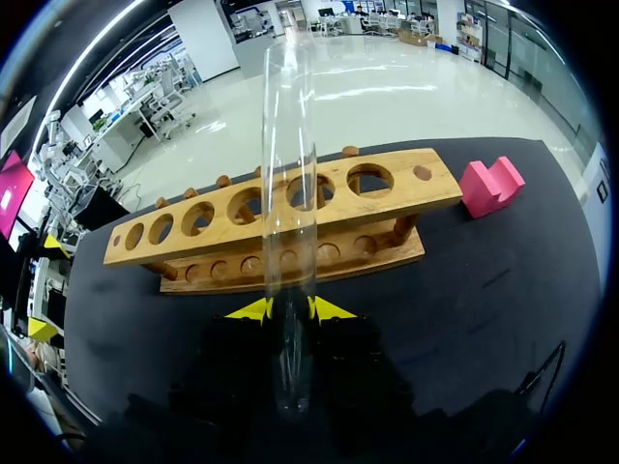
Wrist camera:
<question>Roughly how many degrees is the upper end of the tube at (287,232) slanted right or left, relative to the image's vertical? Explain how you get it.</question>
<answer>Ends: upper (283,43); lower (297,419)
Result: 2 deg left</answer>
